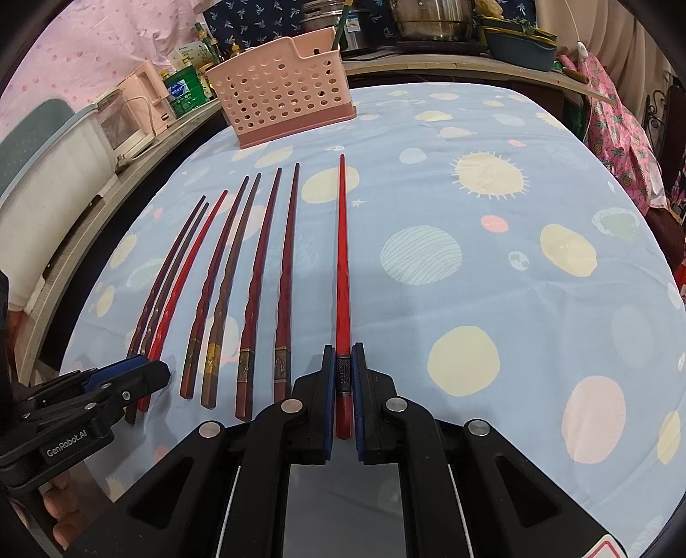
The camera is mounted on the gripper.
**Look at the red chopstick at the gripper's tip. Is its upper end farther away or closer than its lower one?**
farther away

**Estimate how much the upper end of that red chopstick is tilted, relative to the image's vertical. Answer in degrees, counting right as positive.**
-1

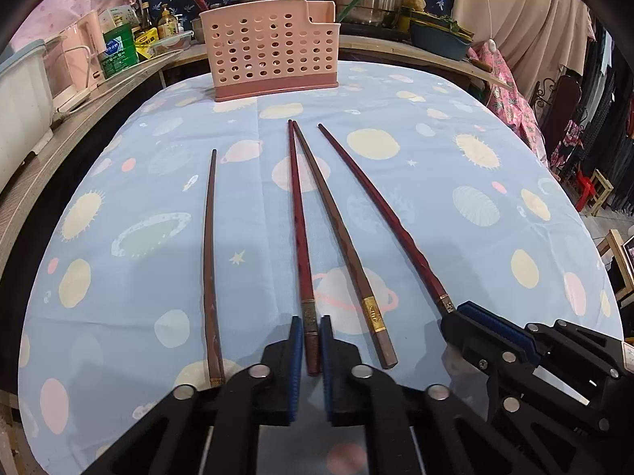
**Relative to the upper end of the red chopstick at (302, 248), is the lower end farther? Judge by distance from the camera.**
nope

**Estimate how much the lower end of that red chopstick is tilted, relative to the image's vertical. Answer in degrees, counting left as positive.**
-6

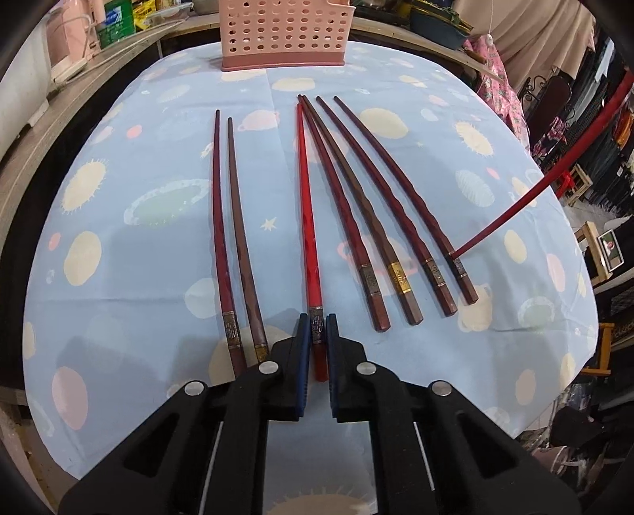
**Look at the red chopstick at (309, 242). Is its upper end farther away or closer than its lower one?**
farther away

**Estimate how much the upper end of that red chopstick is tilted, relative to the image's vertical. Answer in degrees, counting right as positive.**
-5

